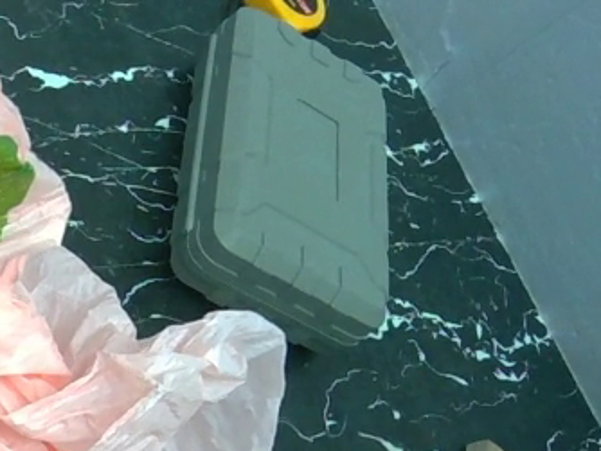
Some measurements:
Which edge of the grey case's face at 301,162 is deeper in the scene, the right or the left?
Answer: the right edge
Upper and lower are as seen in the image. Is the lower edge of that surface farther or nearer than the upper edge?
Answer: nearer
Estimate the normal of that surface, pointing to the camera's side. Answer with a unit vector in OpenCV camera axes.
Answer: x=0.68, y=-0.50, z=-0.53
